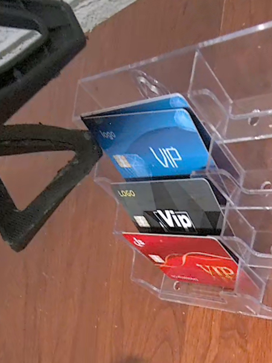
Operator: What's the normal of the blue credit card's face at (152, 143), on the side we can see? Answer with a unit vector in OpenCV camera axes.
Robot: [-0.63, 0.48, -0.61]
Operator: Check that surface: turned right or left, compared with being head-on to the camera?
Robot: Left.
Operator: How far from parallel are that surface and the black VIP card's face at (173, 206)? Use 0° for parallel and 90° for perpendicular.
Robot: 2 degrees.
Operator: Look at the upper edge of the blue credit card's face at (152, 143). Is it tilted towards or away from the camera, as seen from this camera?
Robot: Towards the camera.
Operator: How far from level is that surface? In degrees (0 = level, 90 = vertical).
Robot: 52 degrees.
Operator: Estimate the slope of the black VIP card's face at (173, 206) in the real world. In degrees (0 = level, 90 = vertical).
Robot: 54 degrees.
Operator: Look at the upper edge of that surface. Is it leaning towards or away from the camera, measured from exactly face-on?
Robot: Towards the camera.
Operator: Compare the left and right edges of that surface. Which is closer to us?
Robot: The right edge.
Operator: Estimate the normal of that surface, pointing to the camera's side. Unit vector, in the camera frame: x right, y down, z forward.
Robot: [-0.62, 0.52, -0.59]
